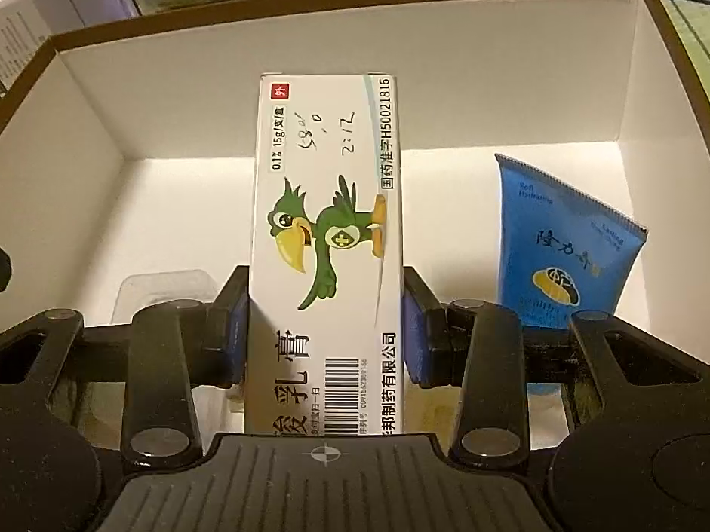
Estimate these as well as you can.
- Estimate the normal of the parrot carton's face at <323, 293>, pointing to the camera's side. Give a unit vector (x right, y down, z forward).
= [0.01, -0.14, -0.99]
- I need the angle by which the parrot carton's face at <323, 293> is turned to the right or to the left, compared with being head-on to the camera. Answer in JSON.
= {"direction": "left", "degrees": 3}
